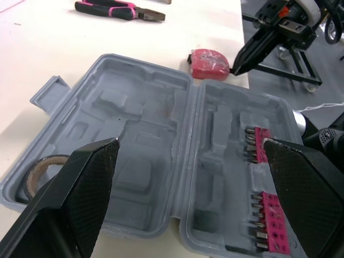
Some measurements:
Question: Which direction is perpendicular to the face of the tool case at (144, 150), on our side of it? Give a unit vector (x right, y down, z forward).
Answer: [0.19, -0.61, -0.77]

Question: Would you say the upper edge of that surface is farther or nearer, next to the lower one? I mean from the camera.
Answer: Farther.

